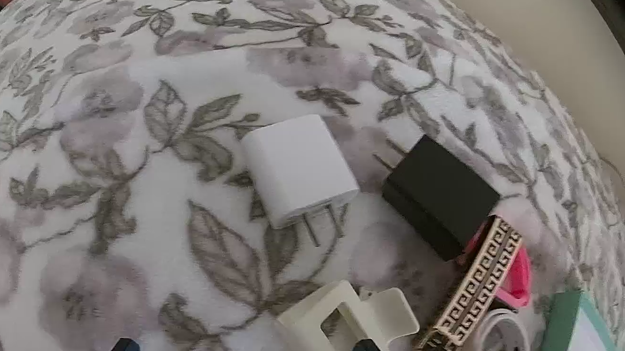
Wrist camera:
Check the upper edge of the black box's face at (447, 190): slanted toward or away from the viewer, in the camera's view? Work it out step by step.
Normal (right, down, forward): [-0.14, -0.42, -0.90]
Result: Away.
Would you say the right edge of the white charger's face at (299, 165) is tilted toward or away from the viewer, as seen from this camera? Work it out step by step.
Normal (right, down, forward): [0.21, -0.40, -0.89]
Result: Away.
